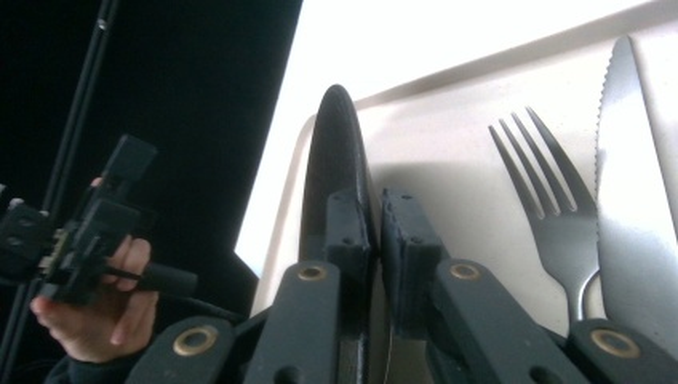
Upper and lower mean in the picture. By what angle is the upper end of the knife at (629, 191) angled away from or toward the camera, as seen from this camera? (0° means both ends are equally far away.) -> away by 18°
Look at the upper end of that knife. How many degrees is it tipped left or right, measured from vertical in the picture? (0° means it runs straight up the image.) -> left by 4°
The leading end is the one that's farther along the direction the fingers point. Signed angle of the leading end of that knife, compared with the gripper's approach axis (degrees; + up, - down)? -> 58
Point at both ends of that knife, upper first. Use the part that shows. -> (618, 38) and (641, 350)
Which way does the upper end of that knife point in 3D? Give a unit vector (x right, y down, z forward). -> x=0.14, y=-0.96, z=0.24
